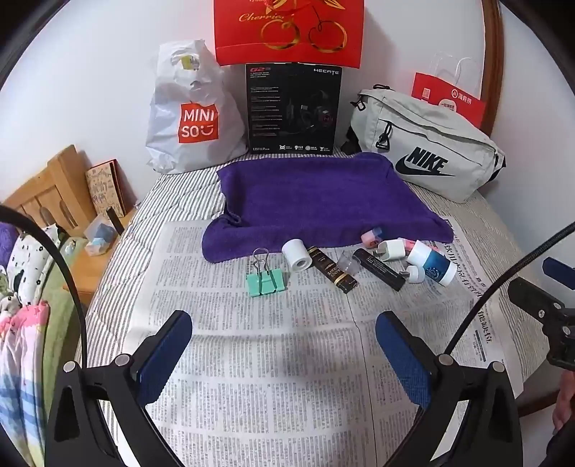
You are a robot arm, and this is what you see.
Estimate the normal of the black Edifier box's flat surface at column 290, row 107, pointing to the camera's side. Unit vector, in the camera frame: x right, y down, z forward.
(0.05, 0.70, -0.71)

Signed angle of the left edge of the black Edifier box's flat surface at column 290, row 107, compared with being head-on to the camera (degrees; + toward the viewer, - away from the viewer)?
4

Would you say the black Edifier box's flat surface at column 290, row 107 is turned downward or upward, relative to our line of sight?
down

